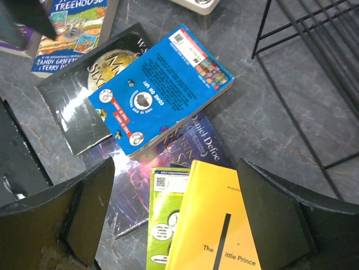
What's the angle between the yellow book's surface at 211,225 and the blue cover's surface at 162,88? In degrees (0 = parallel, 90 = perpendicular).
5°
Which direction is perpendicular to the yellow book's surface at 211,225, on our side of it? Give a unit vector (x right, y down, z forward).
(-0.13, -0.13, -0.98)
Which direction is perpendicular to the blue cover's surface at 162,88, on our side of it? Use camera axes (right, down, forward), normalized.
(-0.11, -0.21, -0.97)
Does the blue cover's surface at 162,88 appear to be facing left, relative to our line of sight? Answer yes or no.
yes
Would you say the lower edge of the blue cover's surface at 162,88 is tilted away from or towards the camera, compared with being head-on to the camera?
towards
